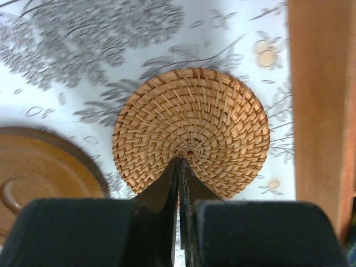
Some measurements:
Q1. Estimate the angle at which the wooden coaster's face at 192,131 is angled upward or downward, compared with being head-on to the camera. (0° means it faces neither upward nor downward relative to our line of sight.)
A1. down by 22 deg

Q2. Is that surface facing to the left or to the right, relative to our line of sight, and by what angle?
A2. right by 5 deg

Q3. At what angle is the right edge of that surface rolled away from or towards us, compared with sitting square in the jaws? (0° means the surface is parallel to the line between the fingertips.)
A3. away by 2 deg

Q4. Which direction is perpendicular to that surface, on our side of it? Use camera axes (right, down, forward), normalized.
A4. (0.01, 0.38, -0.93)

